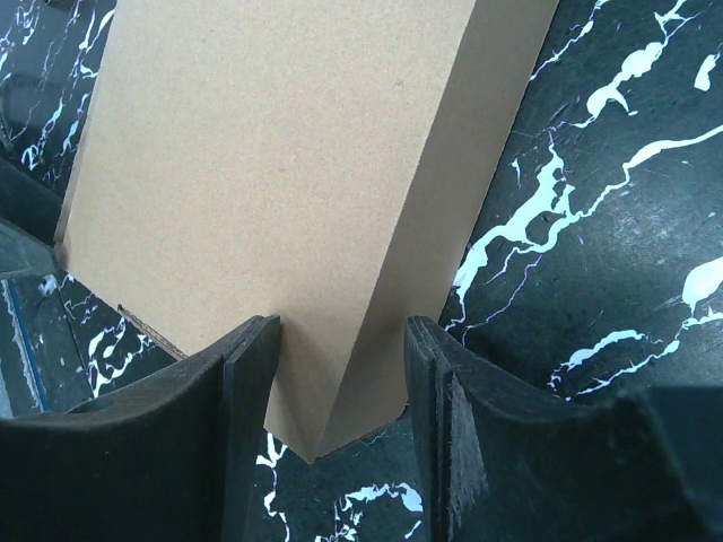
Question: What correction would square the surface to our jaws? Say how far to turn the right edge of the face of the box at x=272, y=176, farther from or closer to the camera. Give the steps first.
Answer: Normal (right, down, forward): [-0.51, -0.04, -0.86]
Line between the fingertips: [1.00, 0.00, 0.03]
Result: Turn it 32° farther from the camera.

